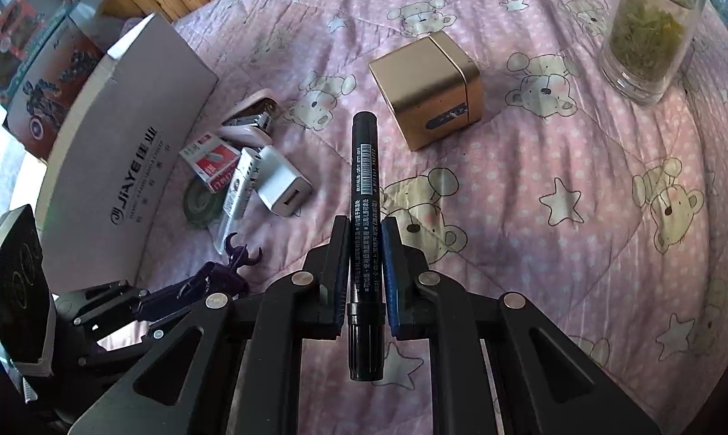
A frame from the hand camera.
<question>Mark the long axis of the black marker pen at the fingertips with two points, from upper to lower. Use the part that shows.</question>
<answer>(364,111) and (367,381)</answer>
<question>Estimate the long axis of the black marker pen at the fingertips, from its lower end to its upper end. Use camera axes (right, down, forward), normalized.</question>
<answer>[-0.01, -0.97, 0.25]</answer>
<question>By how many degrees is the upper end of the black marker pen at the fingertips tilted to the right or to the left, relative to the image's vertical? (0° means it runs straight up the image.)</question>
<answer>Left by 1 deg.</answer>
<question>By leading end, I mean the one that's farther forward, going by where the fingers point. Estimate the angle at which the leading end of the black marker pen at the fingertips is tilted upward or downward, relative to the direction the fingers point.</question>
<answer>Up by 47 deg.</answer>
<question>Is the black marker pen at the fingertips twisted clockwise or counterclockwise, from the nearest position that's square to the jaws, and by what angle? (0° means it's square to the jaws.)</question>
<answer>CCW by 1 deg.</answer>
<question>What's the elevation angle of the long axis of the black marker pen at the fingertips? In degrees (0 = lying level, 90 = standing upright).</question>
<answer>2 deg.</answer>
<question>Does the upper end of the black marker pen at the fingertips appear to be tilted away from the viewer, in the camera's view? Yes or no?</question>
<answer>Yes.</answer>
